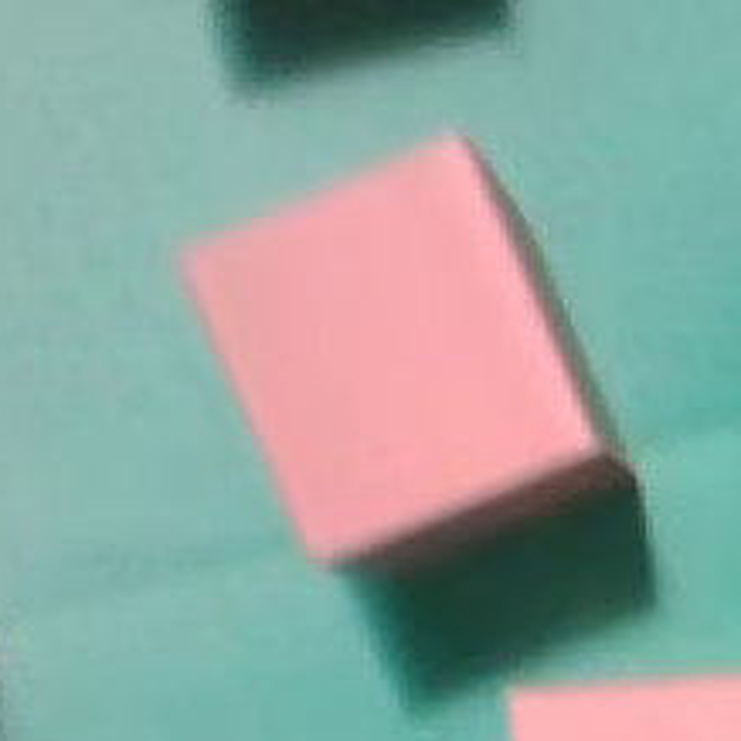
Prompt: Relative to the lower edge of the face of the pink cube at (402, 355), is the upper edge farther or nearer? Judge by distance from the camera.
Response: Farther

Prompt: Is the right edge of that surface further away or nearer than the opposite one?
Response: Nearer

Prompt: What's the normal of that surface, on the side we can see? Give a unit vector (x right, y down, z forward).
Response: x=-0.27, y=-0.14, z=-0.95

